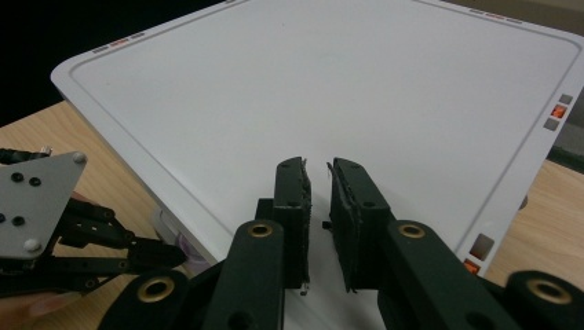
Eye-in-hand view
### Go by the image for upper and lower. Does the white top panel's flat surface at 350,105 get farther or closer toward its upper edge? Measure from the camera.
Farther.

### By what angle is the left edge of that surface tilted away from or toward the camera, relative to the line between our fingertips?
Away from the camera by 2°.

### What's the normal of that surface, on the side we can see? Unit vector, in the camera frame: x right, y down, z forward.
[-0.03, -0.67, -0.74]

